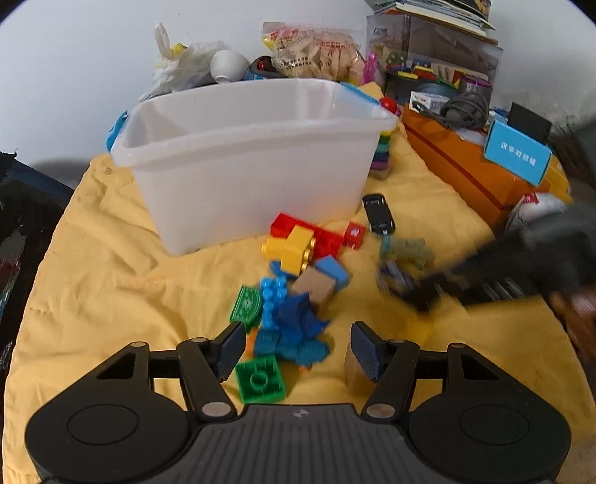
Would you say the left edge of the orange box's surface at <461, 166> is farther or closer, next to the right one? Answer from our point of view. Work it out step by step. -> Normal (right, down, forward): x=-0.97, y=0.11, z=-0.21
Result: Farther
